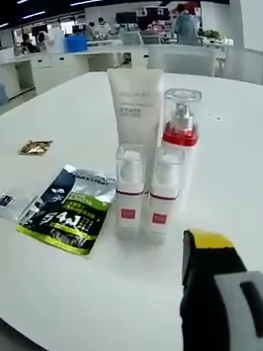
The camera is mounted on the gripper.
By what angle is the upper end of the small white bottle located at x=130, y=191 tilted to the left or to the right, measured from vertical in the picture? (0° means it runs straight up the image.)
2 deg to the right
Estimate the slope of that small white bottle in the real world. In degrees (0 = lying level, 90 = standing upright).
84 deg
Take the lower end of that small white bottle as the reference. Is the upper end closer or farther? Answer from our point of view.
closer
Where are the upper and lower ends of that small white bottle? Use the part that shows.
x=130, y=144 and x=127, y=237
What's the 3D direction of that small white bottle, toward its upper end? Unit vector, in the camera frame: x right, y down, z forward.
x=0.01, y=-0.84, z=-0.55
